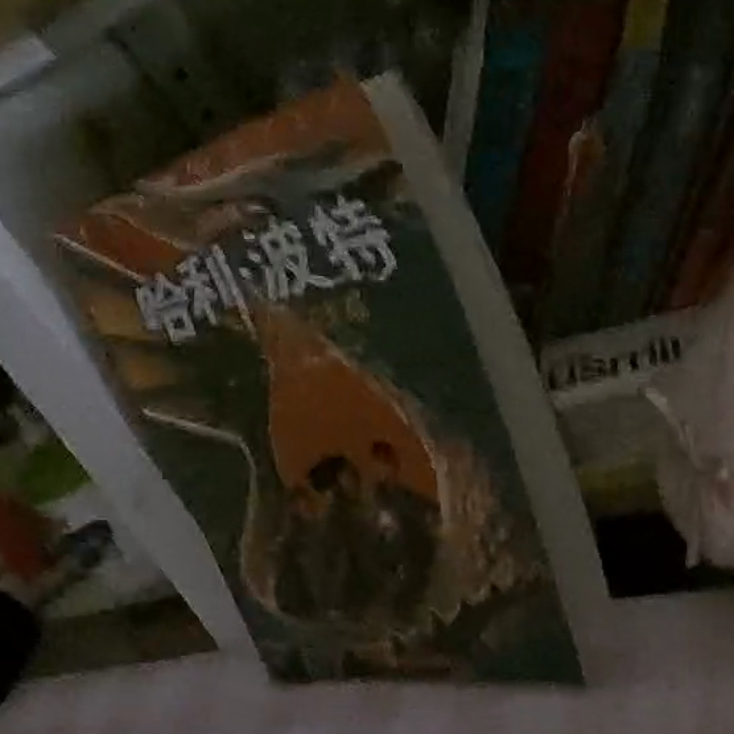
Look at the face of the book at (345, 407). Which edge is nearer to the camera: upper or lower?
The upper edge

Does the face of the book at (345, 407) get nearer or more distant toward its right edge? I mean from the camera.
Nearer

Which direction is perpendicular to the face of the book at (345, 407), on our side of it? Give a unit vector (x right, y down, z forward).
[-0.49, 0.34, -0.80]

